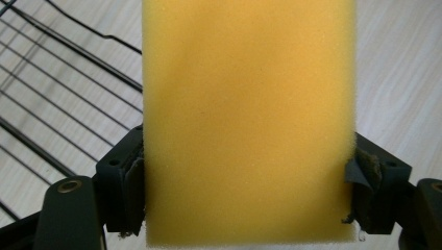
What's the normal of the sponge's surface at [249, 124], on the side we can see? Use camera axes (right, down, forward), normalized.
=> (0.01, 0.06, -1.00)
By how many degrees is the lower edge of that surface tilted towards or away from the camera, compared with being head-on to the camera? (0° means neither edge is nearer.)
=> 3° away
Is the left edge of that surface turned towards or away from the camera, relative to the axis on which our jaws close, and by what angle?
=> 1° towards
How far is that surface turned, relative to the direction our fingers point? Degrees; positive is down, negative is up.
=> -15
